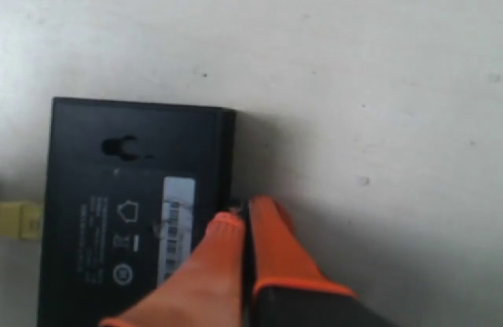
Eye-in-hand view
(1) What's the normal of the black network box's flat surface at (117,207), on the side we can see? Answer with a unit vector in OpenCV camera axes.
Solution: x=-0.16, y=0.09, z=-0.98
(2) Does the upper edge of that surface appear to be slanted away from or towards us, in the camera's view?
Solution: Towards
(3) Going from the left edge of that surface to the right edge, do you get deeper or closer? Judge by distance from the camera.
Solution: Closer
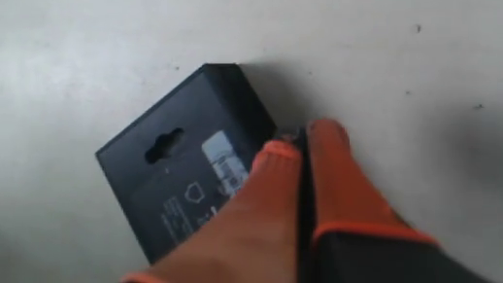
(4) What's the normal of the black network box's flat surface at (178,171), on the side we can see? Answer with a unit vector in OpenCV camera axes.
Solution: x=-0.43, y=0.15, z=-0.89
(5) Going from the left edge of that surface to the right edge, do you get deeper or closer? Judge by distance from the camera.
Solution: Closer
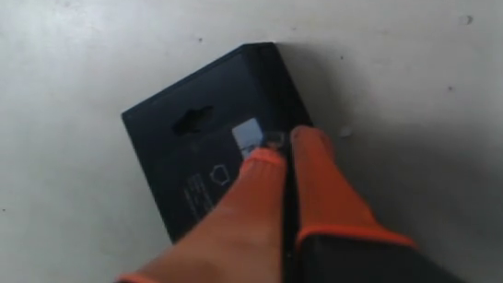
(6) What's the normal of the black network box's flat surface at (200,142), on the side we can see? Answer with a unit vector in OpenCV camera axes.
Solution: x=-0.44, y=0.25, z=-0.86
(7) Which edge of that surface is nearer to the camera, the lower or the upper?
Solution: Upper
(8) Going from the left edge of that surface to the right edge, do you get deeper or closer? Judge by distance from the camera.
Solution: Closer
